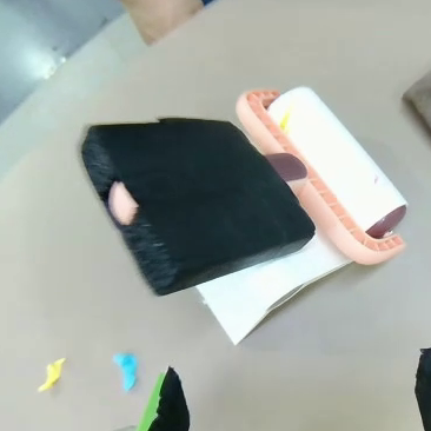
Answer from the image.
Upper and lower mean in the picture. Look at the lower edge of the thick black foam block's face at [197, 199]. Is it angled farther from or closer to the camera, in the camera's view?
closer to the camera

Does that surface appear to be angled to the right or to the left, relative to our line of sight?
to the right

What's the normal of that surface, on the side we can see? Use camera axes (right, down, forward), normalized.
[0.44, -0.58, -0.68]

